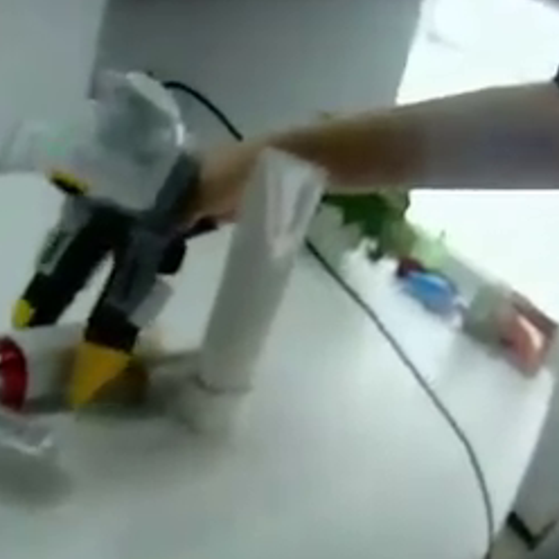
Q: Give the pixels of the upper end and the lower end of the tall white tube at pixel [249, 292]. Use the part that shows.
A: [292, 156] and [201, 429]
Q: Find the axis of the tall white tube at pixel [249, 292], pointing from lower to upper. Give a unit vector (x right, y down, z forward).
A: (0.35, -0.91, -0.21)
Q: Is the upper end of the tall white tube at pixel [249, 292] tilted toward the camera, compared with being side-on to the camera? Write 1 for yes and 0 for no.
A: 1
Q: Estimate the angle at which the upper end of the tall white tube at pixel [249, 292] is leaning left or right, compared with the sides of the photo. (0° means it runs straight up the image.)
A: 18° right
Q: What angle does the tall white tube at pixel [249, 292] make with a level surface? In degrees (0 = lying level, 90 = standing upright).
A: 88°
